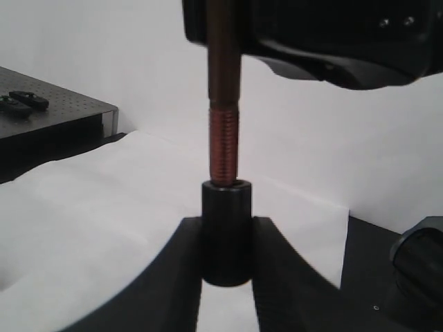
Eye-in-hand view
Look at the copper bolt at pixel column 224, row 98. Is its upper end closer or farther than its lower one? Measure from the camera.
Closer.
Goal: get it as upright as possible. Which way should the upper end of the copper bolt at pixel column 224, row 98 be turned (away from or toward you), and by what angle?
Turn it toward me by 6 degrees.
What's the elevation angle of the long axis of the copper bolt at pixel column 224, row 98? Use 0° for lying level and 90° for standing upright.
75 degrees.
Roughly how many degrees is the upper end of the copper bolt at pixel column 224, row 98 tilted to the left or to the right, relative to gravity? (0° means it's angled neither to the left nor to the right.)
To the left by 13 degrees.
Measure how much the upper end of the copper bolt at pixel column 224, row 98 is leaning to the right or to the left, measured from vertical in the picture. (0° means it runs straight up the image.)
To the left by 1 degree.
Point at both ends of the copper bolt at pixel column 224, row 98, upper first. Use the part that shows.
column 222, row 0 and column 226, row 187
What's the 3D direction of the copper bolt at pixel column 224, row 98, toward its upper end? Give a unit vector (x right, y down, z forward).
(-0.02, -0.94, -0.33)
